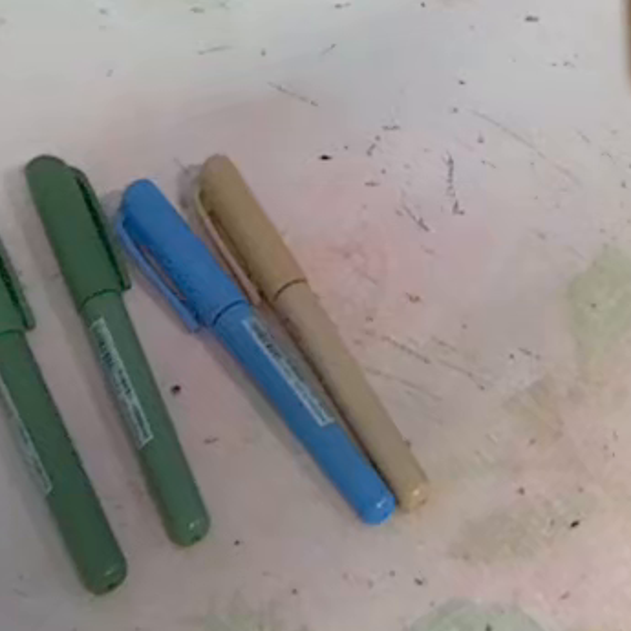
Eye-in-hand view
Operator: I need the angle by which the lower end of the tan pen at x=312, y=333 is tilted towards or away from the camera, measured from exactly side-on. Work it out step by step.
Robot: Ends: lower x=423, y=502; upper x=201, y=164
Axis, upper to lower (right, down, forward): x=0.52, y=0.73, z=-0.44
Result: 26° towards
